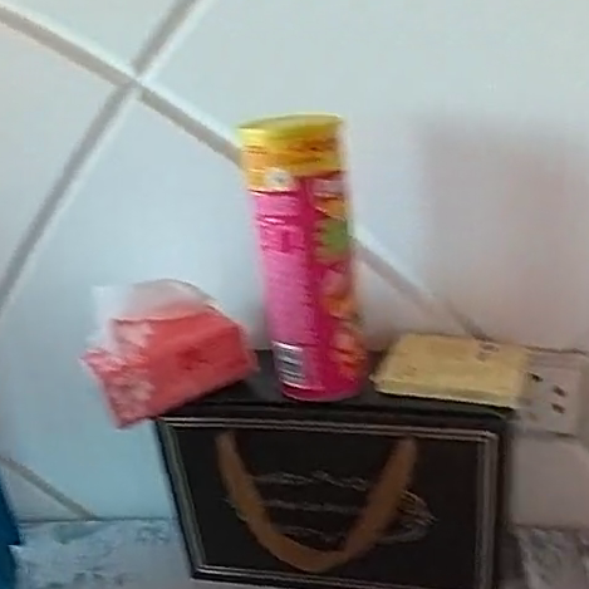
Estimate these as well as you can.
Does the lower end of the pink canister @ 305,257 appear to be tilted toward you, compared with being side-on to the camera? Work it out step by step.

Ends: lower 321,401; upper 287,115
Axis, upper to lower (right, down, forward): [0.11, 0.94, 0.31]
Result: no

